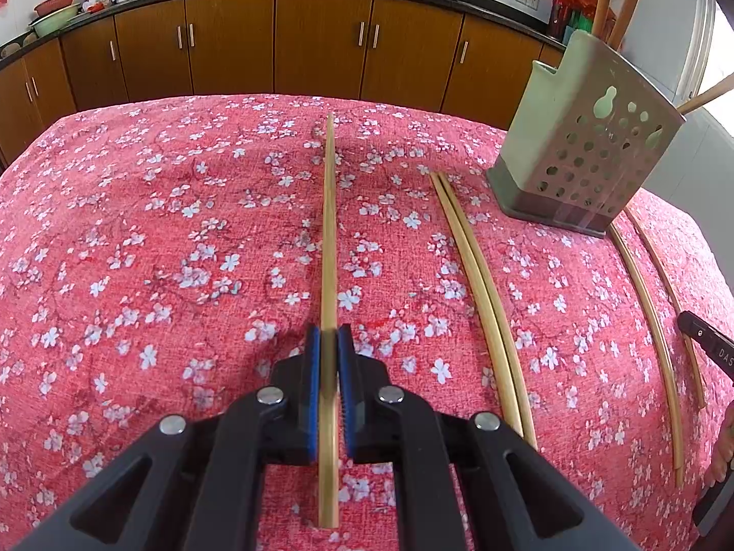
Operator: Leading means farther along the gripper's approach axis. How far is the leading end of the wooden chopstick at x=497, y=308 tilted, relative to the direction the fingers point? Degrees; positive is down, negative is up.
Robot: -36
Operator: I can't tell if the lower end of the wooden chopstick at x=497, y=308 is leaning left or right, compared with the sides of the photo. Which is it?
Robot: Right
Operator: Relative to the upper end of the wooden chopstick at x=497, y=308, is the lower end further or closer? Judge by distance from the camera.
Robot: Closer
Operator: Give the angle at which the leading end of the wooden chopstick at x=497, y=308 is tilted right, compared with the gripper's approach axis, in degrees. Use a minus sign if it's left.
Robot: -2
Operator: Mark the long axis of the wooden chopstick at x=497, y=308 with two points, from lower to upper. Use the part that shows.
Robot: x=532, y=449 and x=441, y=173
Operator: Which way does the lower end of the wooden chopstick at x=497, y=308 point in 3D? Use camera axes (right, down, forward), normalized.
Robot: [0.12, 0.81, -0.57]
